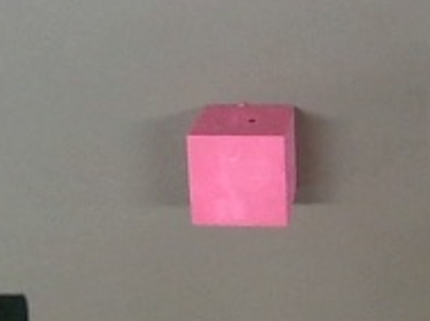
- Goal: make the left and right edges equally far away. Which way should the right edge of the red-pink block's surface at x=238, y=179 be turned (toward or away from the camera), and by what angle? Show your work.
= Normal (right, down, forward): x=-0.17, y=0.37, z=-0.91
Result: Turn it 9° away from the camera
